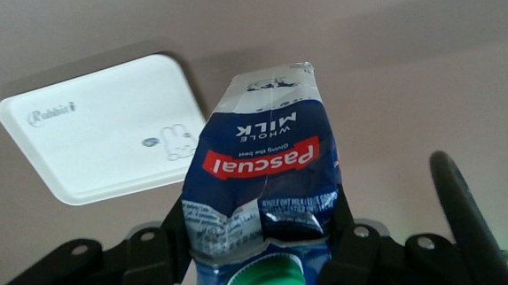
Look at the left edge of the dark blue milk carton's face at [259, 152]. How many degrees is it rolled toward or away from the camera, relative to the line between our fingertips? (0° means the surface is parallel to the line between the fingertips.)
away from the camera by 8 degrees
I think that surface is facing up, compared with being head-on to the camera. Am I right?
yes
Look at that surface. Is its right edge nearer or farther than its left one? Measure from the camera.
nearer
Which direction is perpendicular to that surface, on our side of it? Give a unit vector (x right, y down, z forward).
(-0.18, -0.87, -0.45)
